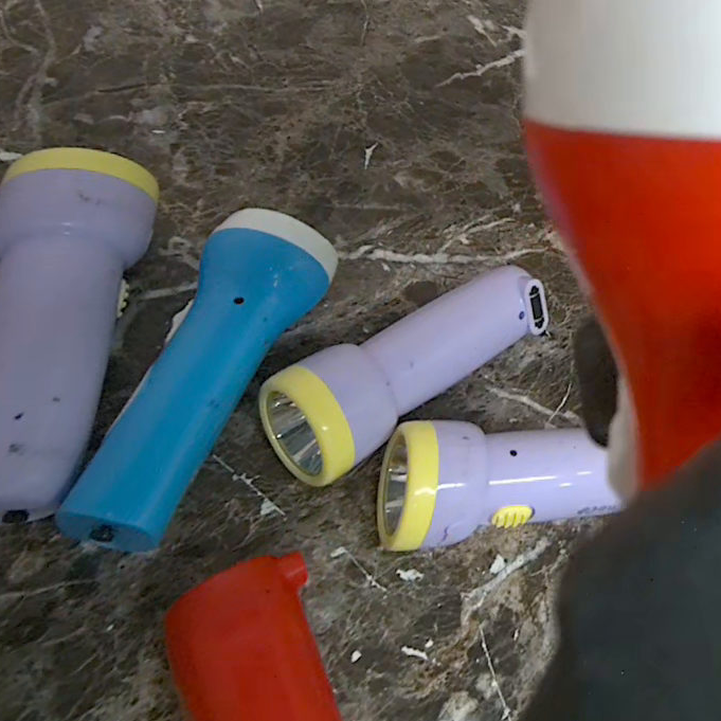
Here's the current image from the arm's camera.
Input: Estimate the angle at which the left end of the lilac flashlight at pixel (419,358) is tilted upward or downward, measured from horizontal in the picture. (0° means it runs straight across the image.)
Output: downward by 33°
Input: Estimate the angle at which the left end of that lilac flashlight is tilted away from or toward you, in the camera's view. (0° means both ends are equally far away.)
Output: toward me by 32°
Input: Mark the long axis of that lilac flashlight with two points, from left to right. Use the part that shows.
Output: (276,451) and (539,280)
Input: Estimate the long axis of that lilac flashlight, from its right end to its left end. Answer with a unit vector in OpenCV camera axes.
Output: (-0.77, 0.45, -0.46)
